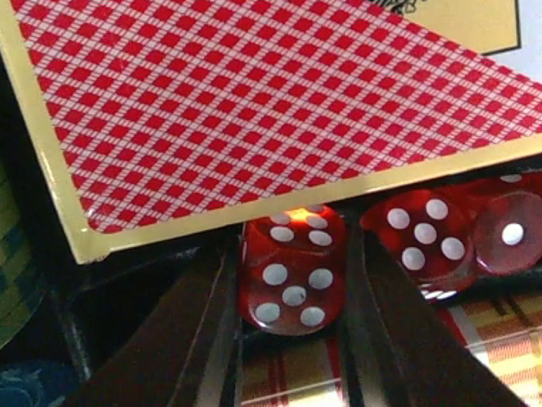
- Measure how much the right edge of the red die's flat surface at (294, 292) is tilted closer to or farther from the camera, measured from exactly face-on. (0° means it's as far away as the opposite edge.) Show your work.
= Normal (right, down, forward): (0.07, 0.36, -0.93)
Result: 7 degrees farther.
